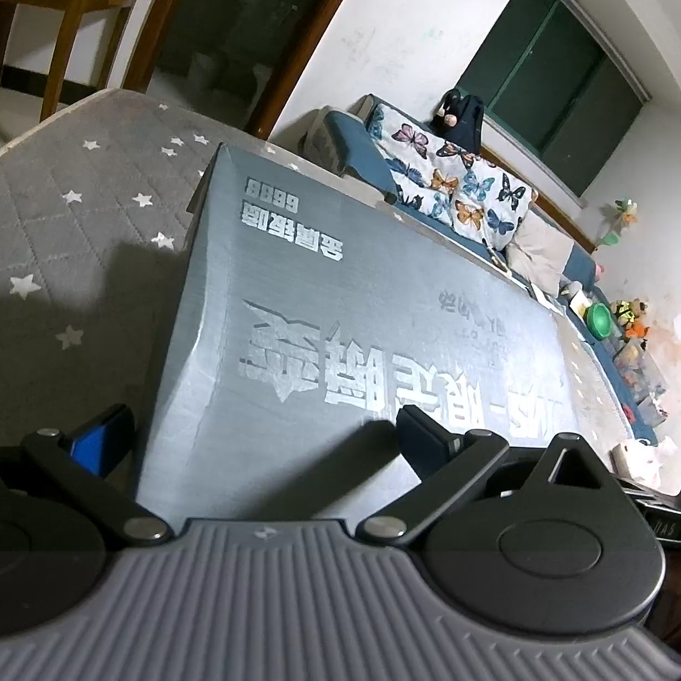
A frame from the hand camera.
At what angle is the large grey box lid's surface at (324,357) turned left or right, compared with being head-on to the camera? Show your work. Normal (right, down, forward): [0.56, -0.35, -0.75]
Result: Right by 34°.
